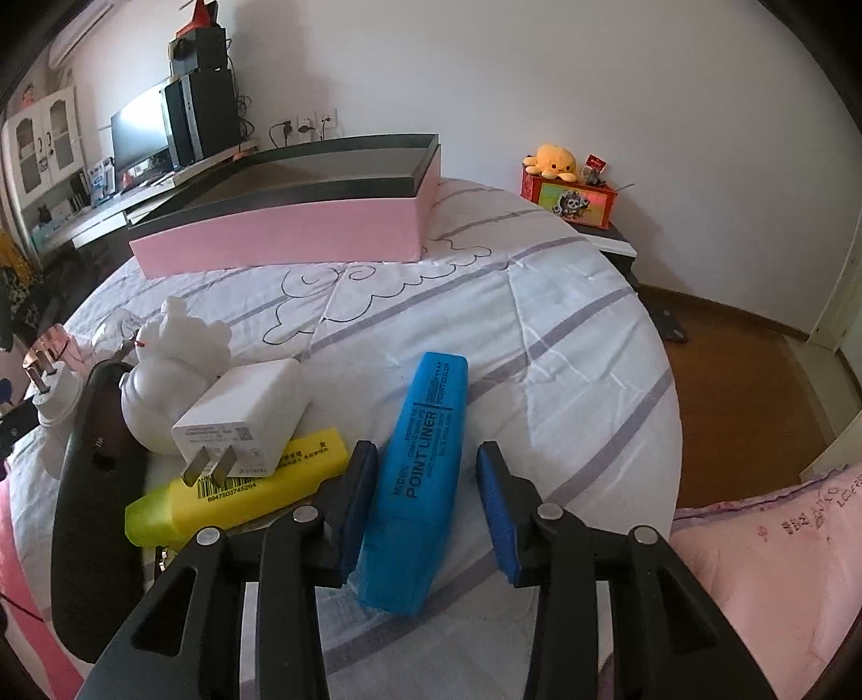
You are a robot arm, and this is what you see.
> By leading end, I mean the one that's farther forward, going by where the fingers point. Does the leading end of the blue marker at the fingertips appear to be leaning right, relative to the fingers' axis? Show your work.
Ends: upper (448,353); lower (384,611)
Axis, lower to upper (right, down, forward): (0.19, -0.67, 0.72)
Fingers: (-0.02, -0.20, 0.98)
Result: Yes
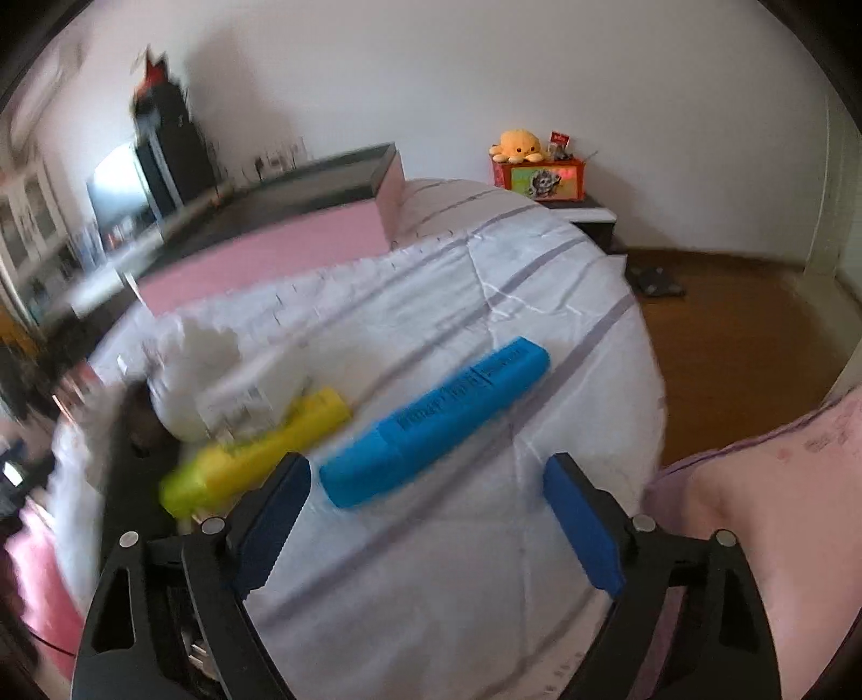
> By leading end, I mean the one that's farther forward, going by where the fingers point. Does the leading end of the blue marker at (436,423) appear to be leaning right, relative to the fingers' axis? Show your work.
Ends: right (543,345); left (326,495)
Axis, left to right (right, down, forward): (0.80, -0.49, 0.36)
Fingers: (-0.02, -0.20, 0.98)
Result: Yes
